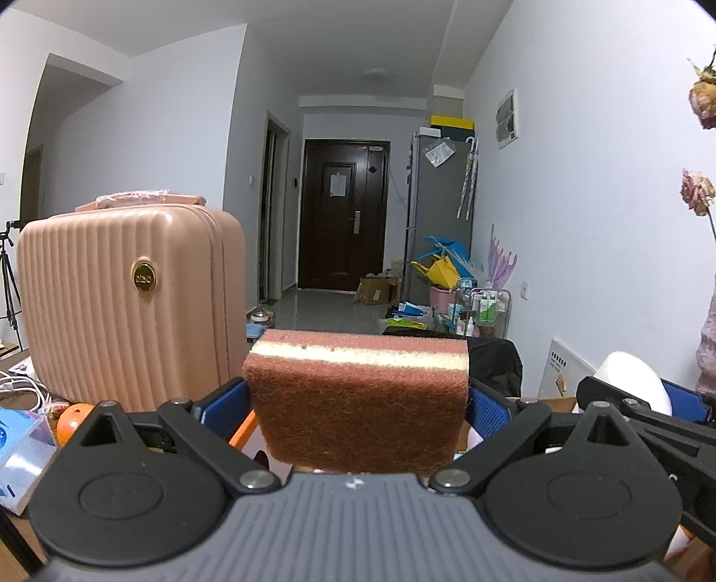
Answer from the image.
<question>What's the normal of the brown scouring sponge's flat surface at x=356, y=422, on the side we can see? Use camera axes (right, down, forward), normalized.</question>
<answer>[-0.19, 0.35, -0.92]</answer>
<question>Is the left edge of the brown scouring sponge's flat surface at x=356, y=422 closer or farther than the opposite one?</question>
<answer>Farther</answer>
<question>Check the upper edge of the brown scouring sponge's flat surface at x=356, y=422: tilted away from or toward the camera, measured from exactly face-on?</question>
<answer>Toward</answer>
